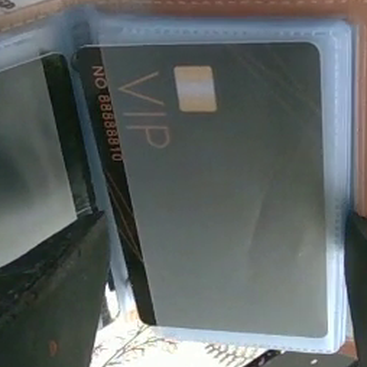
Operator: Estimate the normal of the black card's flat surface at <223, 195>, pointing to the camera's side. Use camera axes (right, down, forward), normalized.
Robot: x=-0.29, y=0.49, z=-0.82
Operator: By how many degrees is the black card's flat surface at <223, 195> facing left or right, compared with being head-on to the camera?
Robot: left by 16°
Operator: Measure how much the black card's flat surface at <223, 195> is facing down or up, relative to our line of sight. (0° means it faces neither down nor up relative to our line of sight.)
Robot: down by 31°
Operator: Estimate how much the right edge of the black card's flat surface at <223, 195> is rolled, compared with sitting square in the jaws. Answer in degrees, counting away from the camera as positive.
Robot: -13
